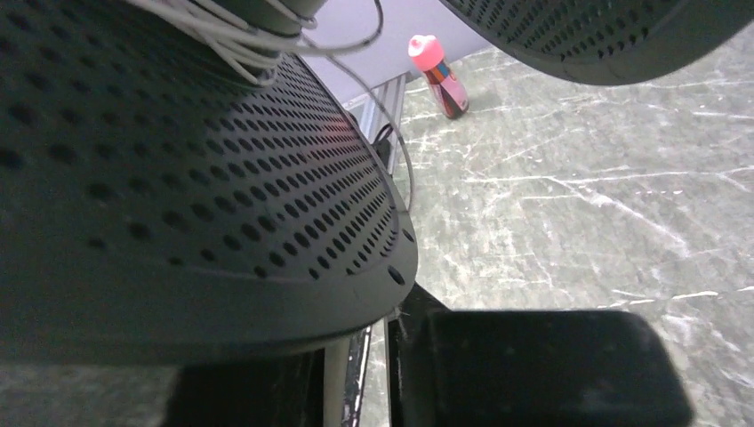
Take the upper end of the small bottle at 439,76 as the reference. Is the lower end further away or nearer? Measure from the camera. further away
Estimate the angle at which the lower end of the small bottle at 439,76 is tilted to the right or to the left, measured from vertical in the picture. to the right by 30 degrees
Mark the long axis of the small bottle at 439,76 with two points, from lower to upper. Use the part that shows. 462,115 and 415,35
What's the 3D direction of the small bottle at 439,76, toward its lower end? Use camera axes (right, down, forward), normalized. x=0.55, y=0.56, z=0.61
